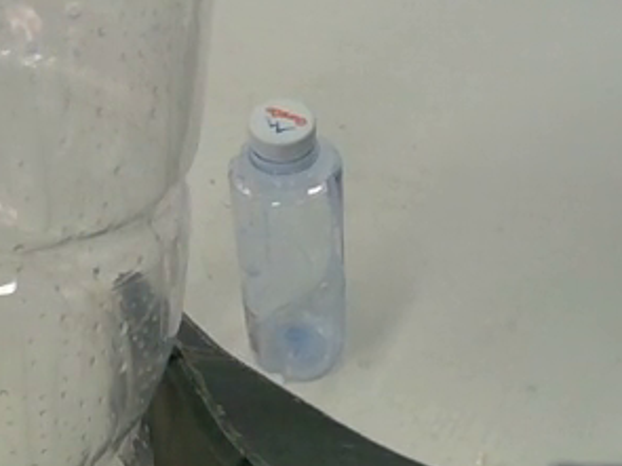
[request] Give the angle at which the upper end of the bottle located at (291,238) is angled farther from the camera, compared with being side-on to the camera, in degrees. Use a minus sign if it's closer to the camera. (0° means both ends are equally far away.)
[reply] -47
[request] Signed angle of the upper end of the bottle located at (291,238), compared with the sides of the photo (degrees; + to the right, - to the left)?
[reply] -5
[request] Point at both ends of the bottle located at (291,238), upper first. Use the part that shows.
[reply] (277,99) and (304,380)
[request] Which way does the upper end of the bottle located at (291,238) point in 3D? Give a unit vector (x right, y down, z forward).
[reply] (-0.05, -0.70, -0.71)
